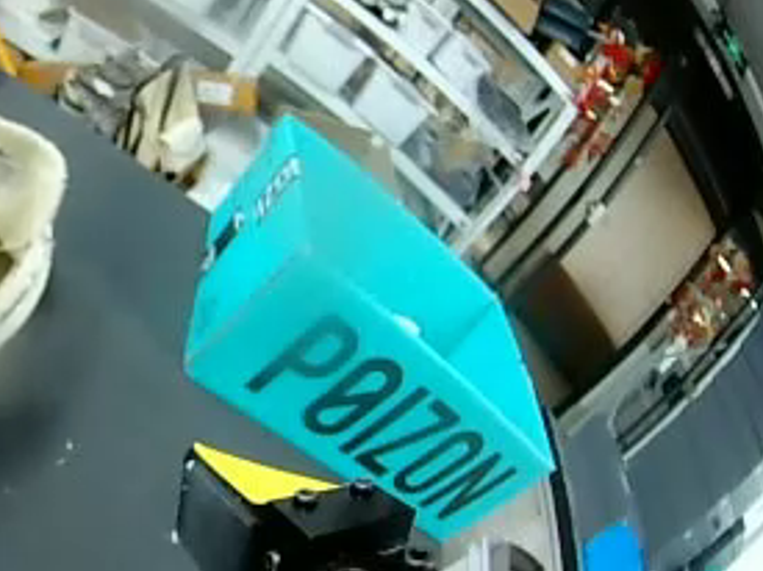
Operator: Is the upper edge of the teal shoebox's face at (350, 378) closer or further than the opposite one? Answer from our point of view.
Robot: closer
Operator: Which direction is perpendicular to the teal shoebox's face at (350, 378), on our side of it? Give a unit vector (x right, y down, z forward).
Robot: x=0.14, y=0.55, z=-0.82
